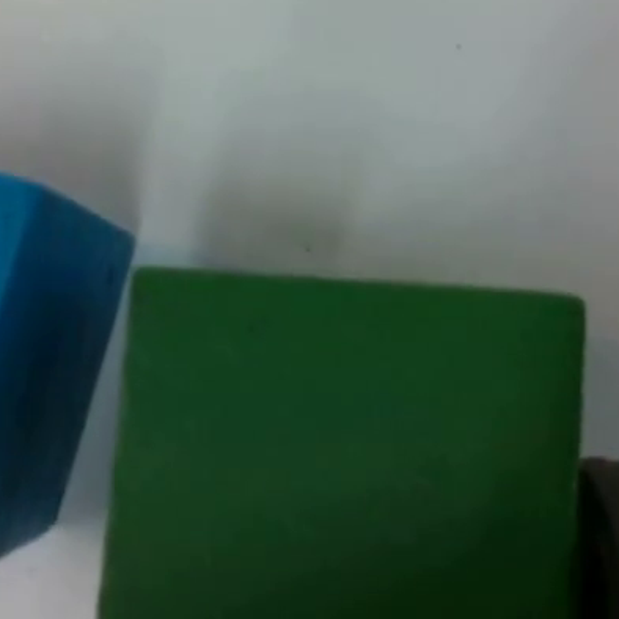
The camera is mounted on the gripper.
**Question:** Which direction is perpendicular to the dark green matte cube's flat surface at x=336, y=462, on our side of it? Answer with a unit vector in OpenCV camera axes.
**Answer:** [-0.01, -0.20, -0.98]

